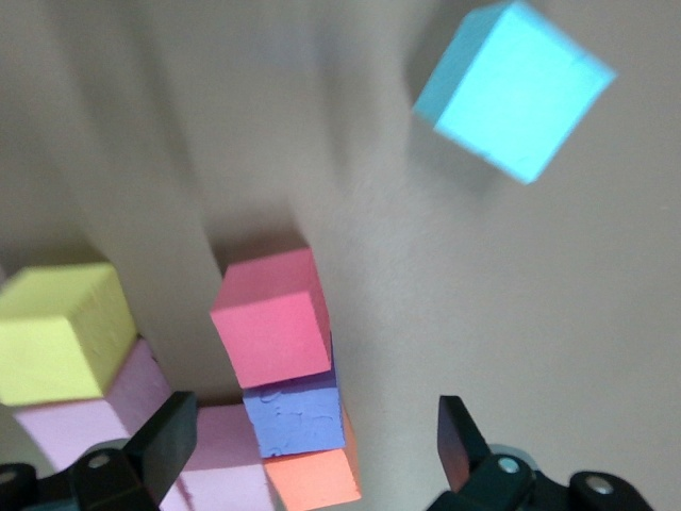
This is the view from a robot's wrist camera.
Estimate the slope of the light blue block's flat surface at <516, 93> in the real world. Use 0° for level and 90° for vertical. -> 1 deg.
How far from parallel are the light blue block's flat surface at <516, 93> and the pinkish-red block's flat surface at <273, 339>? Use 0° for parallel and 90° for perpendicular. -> 4 deg.
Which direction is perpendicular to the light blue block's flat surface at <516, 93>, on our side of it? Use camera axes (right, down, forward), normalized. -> x=0.04, y=0.44, z=-0.90
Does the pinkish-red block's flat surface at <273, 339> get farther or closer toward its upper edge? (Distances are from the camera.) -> Closer.
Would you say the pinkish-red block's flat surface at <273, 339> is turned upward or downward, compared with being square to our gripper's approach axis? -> Down.
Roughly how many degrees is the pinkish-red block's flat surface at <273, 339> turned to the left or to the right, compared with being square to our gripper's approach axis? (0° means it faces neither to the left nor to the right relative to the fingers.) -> Right by 7 deg.
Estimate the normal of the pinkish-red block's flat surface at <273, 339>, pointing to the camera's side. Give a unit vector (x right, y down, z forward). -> x=0.11, y=0.42, z=-0.90
